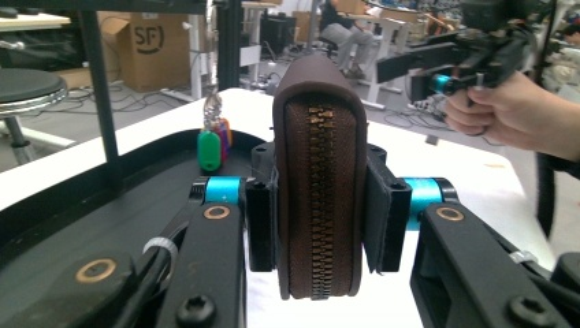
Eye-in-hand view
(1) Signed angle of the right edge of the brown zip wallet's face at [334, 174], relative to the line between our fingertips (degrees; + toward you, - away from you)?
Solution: -1
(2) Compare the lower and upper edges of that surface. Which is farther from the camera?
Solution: Lower
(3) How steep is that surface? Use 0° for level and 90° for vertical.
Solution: 77°
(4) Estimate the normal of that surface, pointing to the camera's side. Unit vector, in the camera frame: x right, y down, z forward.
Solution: x=0.01, y=0.29, z=-0.96
